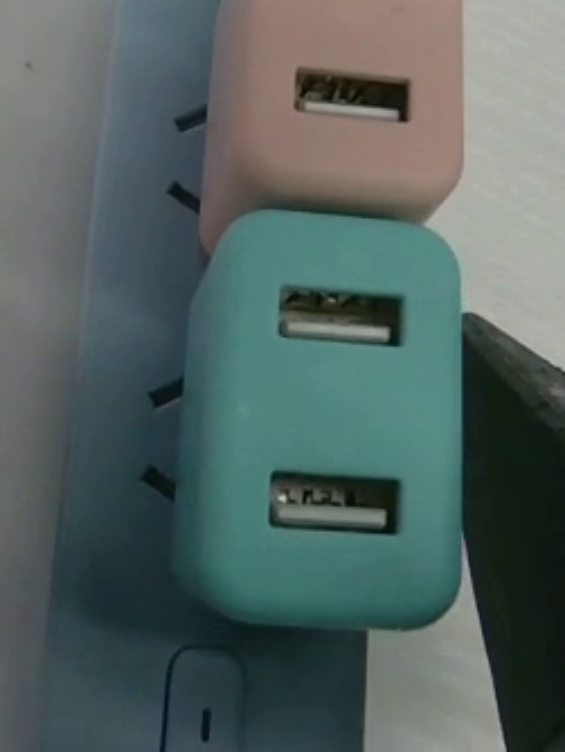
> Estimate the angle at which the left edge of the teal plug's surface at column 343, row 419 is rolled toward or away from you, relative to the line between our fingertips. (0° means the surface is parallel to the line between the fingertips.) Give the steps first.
Normal (right, down, forward): x=0.14, y=-0.12, z=-0.98
Line between the fingertips: x=1.00, y=-0.01, z=0.06
Result: 5° toward me
